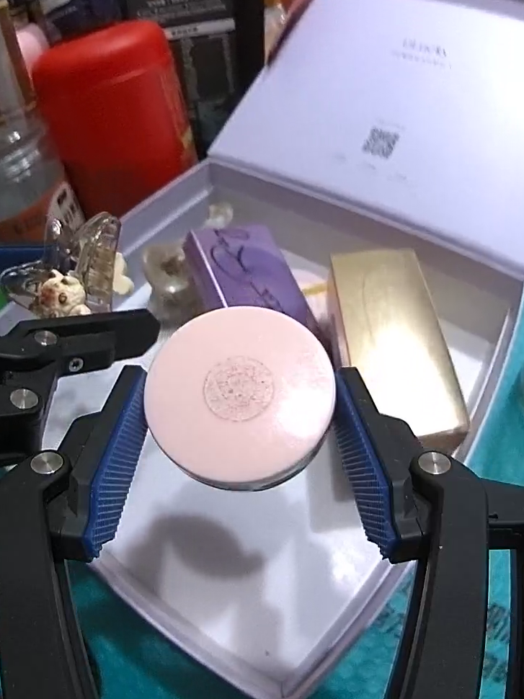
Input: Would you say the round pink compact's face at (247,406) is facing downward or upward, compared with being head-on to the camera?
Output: up
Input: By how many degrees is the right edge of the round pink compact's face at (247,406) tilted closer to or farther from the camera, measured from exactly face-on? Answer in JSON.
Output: {"direction": "closer", "degrees": 6}
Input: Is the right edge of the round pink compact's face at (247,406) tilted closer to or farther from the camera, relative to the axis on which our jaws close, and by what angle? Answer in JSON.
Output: {"direction": "closer", "degrees": 7}
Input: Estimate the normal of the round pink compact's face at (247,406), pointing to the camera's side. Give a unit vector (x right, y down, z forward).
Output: [-0.08, -0.43, -0.90]
